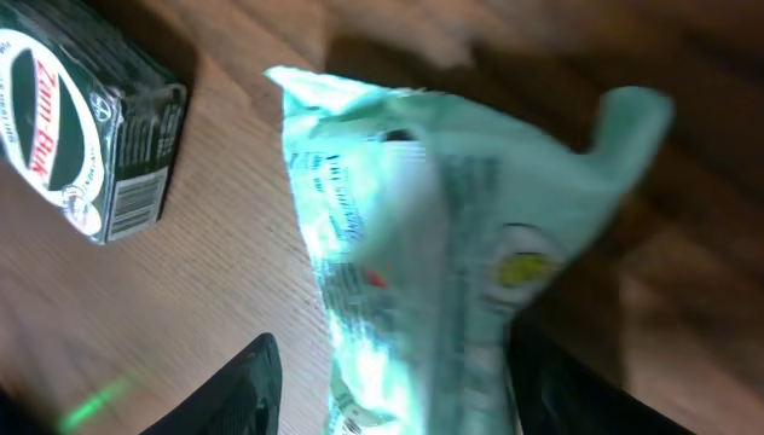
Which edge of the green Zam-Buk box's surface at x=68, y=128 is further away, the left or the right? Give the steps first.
Normal (right, down, forward): (-0.42, 0.33, -0.85)
Result: the left edge
